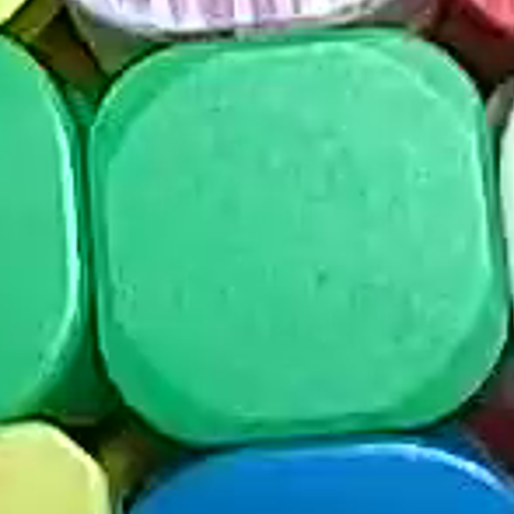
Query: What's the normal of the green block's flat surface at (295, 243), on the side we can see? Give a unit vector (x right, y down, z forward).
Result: [-0.07, -0.02, -1.00]
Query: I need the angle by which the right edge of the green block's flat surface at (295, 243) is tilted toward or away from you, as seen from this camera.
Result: Toward by 3 degrees.
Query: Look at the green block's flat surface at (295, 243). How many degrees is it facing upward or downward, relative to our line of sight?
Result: Up by 2 degrees.
